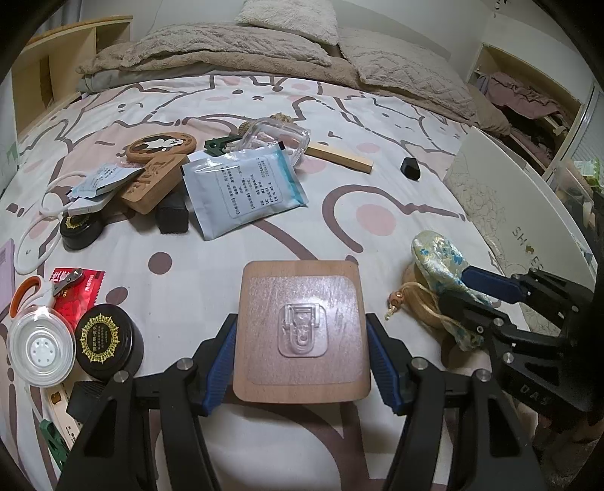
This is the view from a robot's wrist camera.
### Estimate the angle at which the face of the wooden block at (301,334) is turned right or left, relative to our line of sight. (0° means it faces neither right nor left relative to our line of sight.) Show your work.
Normal (right, down, forward): (0.02, -0.59, -0.81)
Result: 1° right

